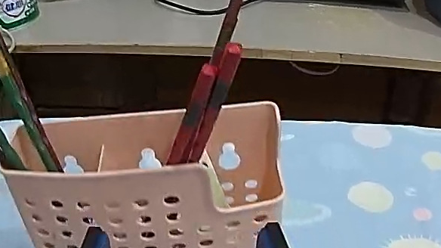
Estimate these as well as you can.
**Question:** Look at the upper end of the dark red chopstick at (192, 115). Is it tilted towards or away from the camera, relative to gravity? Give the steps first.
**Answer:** Ends: upper (212, 64); lower (173, 166)
Axis, lower to upper (right, down, forward): (0.28, -0.61, -0.74)
Up: (-0.04, -0.84, -0.54)
Result: towards

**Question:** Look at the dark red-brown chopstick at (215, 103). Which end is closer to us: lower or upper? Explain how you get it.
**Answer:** Ends: upper (237, 43); lower (192, 163)
Axis, lower to upper (right, down, forward): (0.25, -0.60, -0.76)
Result: upper

